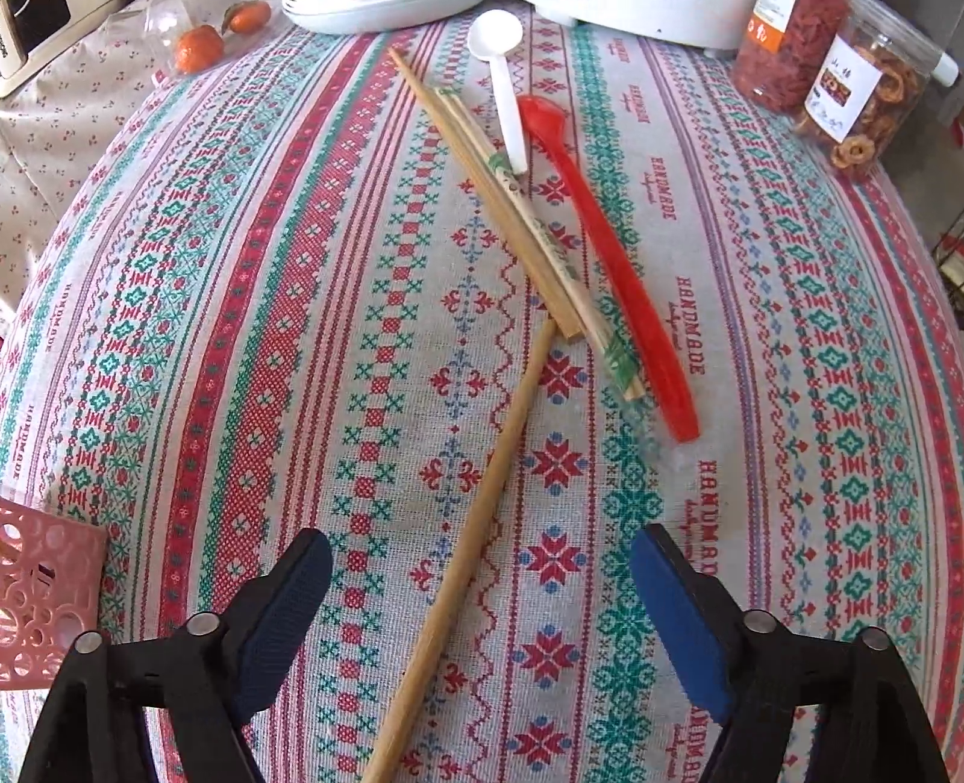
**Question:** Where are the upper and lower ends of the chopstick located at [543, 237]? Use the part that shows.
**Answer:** [438, 85] and [635, 399]

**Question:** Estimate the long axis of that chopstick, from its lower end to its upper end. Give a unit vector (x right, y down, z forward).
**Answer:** (-0.36, -0.86, 0.35)

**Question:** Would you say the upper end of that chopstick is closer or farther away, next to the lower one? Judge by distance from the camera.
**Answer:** Farther away

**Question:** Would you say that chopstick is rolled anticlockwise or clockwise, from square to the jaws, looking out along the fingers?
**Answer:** Anticlockwise

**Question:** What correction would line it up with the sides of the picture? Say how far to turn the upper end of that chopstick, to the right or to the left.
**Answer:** Turn it right by 32°

